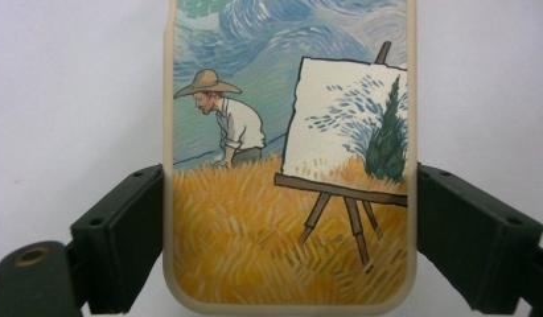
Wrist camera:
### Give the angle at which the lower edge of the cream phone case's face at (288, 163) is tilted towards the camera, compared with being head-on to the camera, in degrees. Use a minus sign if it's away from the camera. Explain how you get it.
Normal (right, down, forward): (0.04, -0.01, -1.00)
Result: 0

